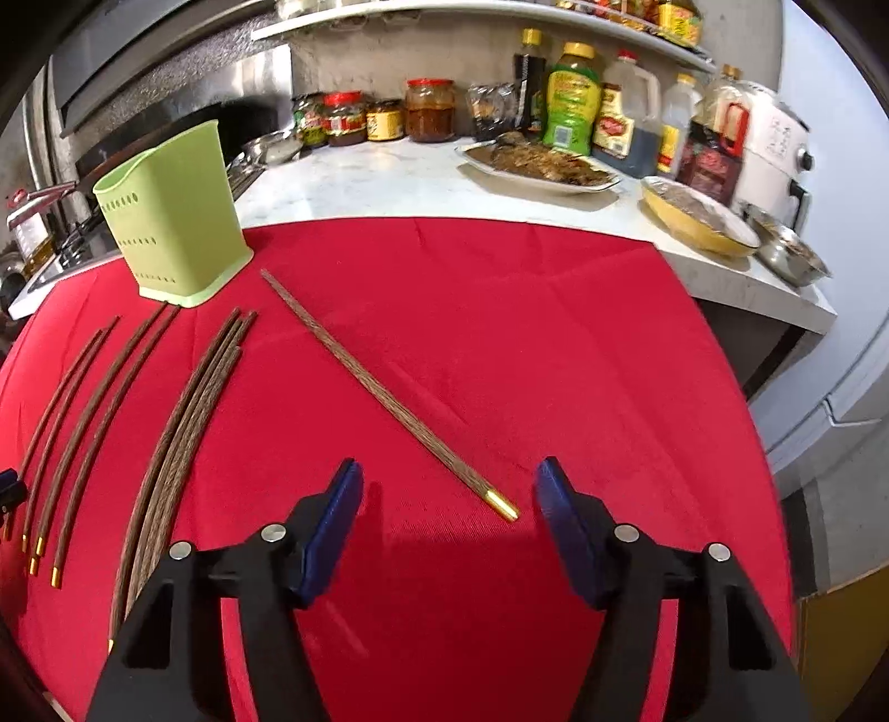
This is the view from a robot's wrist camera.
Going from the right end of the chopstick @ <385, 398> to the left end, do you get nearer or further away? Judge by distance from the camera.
further away
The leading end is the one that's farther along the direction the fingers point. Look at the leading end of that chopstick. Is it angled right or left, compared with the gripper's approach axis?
left
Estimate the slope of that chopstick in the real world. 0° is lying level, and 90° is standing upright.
1 deg
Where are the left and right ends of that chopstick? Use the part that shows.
<261, 269> and <517, 518>
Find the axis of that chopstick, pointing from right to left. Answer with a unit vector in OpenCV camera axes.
[-0.70, -0.55, 0.46]
